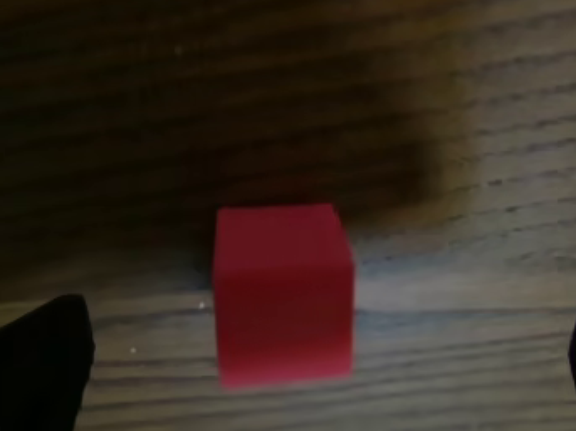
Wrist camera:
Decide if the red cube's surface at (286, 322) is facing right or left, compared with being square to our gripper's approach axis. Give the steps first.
Normal (right, down, forward): [0.09, 0.32, -0.94]
Fingers: [0.09, -0.58, 0.81]
Result: right
